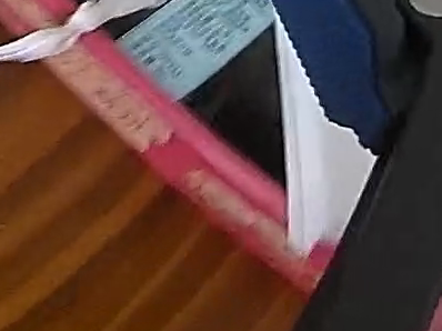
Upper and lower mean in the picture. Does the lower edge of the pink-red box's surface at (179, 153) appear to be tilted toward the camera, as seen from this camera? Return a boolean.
false
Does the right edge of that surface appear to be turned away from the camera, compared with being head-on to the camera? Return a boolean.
false
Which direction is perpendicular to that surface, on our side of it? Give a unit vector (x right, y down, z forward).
x=-0.65, y=0.70, z=-0.29
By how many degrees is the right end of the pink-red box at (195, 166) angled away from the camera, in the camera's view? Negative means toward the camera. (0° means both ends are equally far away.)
1
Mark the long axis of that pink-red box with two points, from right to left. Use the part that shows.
(327, 275) and (68, 45)
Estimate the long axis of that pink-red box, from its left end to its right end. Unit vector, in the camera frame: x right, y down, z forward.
x=0.72, y=0.69, z=0.04
